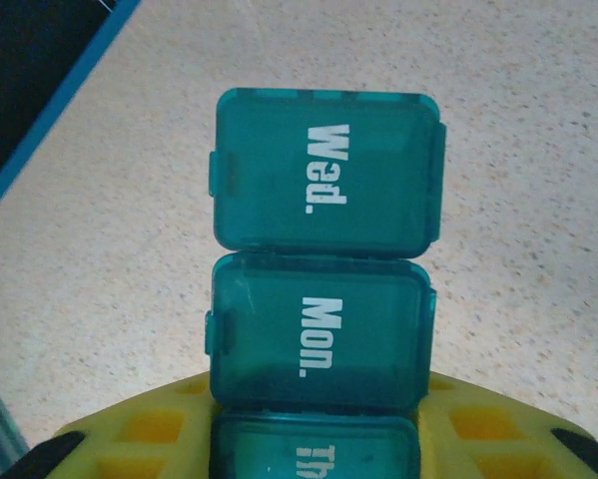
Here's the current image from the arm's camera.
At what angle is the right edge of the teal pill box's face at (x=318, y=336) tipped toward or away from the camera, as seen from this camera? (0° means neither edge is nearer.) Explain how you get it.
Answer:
Normal (right, down, forward): x=-0.06, y=0.07, z=-1.00
Result: 1° toward the camera
